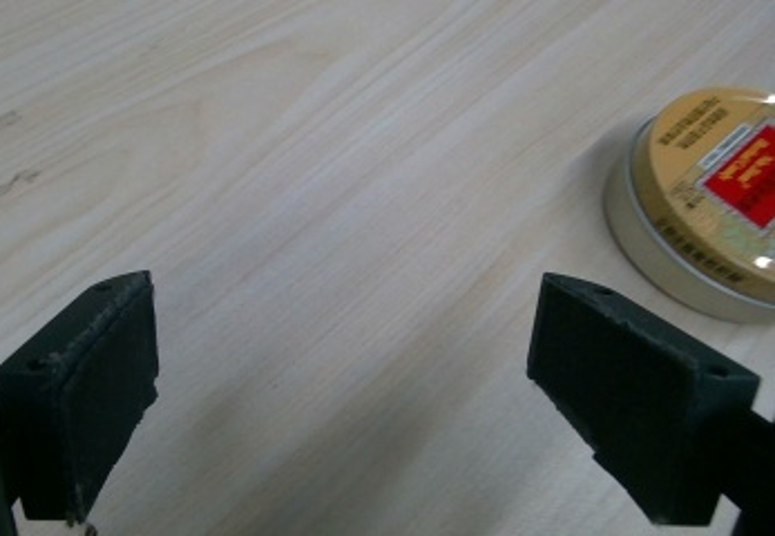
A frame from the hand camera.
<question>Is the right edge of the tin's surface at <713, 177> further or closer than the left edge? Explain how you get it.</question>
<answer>Normal (right, down, forward): [0.19, -0.44, -0.88]
Result: further</answer>
